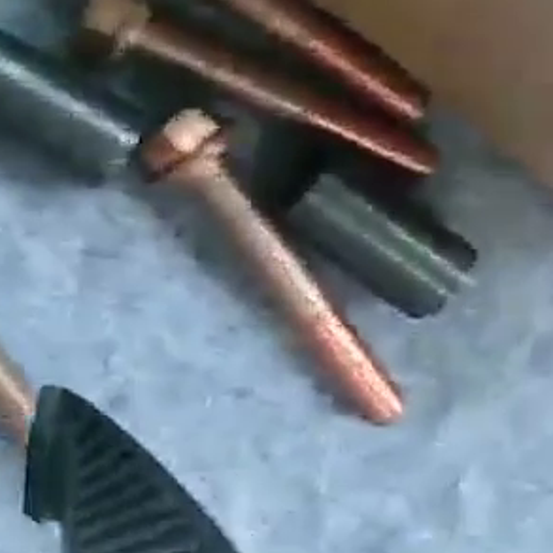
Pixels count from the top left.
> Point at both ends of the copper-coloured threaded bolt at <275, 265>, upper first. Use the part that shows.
<168, 122> and <393, 421>
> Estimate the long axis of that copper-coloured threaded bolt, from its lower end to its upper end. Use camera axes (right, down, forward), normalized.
[-0.54, -0.77, -0.33]
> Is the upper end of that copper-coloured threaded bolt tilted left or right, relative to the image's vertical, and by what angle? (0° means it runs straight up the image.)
left by 37°
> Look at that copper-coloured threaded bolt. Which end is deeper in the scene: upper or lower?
lower
